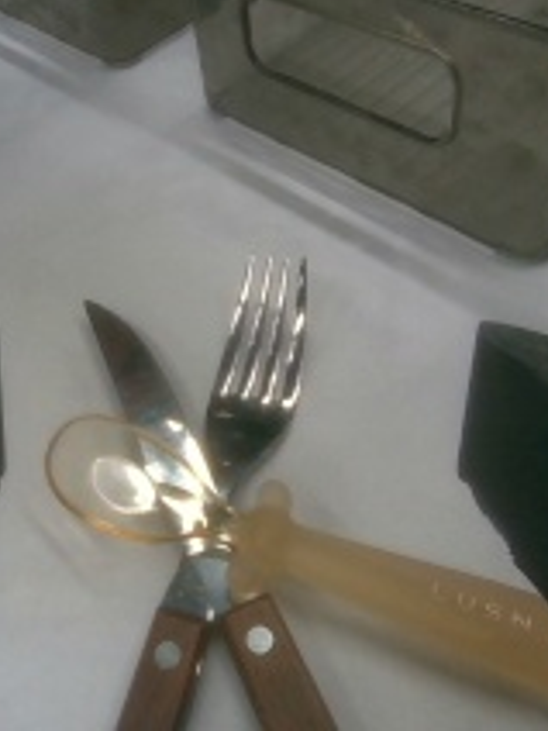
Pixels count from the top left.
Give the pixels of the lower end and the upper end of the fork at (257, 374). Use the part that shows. (228, 494) and (286, 256)
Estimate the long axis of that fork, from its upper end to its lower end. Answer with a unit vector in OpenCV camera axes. (-0.19, 0.79, -0.58)
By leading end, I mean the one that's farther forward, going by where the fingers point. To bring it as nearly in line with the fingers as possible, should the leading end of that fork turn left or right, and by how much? turn it left by 19°
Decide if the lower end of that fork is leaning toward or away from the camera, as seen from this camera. toward
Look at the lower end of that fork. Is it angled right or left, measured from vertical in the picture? left
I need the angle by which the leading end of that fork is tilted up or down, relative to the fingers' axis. up by 34°
